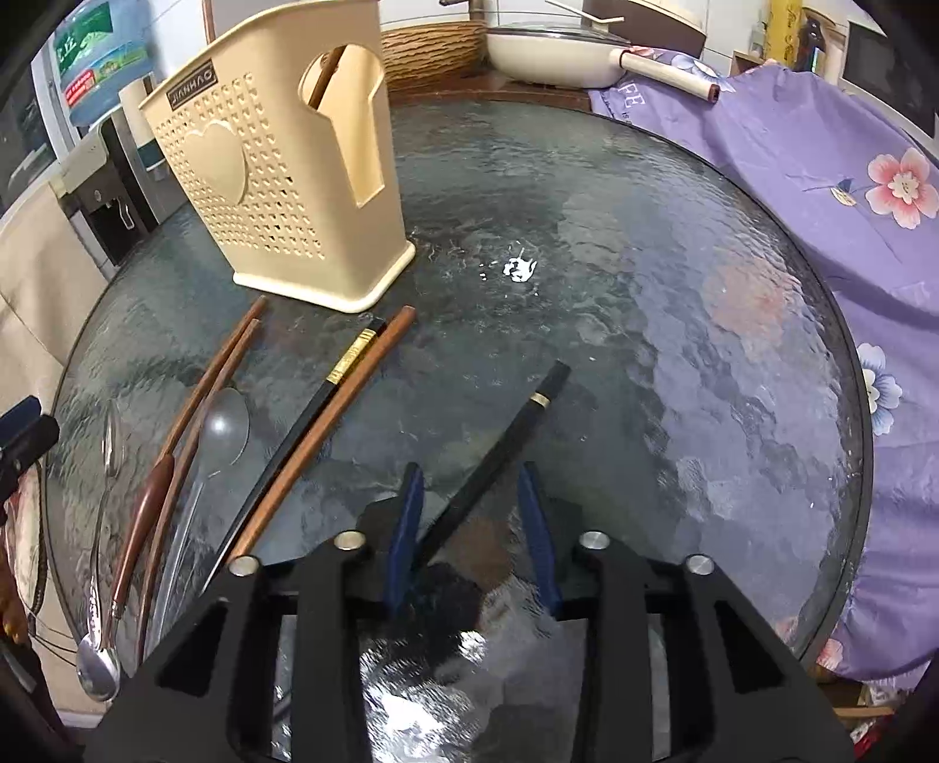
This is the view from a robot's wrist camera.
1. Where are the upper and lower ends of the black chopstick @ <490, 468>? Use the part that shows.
<565, 364> and <410, 567>
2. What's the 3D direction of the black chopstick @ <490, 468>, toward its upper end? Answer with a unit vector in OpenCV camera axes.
x=0.60, y=-0.69, z=0.40
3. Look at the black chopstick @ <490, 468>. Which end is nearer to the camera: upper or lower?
lower
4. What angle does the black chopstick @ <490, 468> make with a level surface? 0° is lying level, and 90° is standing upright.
0 degrees
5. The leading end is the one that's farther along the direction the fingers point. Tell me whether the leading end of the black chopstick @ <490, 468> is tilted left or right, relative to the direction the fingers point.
right
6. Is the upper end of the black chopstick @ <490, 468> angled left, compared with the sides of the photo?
no
